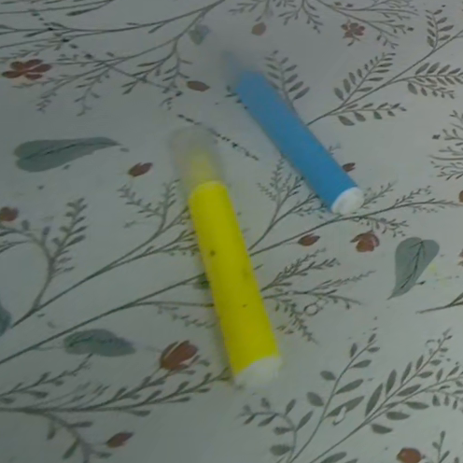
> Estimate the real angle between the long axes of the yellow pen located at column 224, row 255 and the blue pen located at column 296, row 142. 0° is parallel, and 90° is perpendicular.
13 deg
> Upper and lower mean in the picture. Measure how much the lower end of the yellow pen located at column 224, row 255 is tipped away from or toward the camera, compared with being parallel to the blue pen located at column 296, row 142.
toward by 3 deg
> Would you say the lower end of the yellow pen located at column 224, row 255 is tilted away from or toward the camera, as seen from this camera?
toward
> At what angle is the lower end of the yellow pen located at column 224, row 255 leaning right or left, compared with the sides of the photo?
right by 16 deg
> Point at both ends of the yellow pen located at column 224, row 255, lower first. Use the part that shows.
column 261, row 386 and column 188, row 125
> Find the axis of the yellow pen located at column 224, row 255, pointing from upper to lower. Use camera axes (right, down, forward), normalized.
x=0.24, y=0.77, z=-0.59
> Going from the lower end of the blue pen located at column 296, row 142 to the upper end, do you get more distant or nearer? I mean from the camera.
more distant
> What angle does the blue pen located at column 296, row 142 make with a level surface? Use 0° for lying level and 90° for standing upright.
0 deg
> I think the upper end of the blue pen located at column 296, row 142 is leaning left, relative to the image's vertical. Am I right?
yes
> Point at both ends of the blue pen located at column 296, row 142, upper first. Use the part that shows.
column 234, row 66 and column 354, row 212
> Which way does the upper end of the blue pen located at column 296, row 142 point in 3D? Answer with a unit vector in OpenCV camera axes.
x=-0.46, y=-0.70, z=0.54
